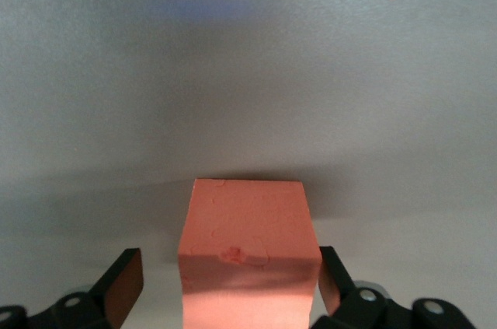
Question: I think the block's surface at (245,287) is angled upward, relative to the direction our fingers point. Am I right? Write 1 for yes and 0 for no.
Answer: 0

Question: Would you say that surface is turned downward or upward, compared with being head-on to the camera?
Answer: Down.

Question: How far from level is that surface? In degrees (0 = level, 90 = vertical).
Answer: 3 deg.

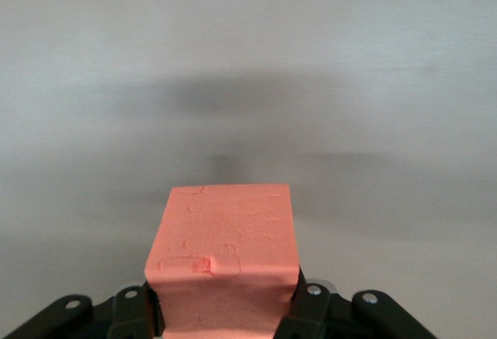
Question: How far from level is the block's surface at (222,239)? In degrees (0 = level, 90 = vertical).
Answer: 76 deg.

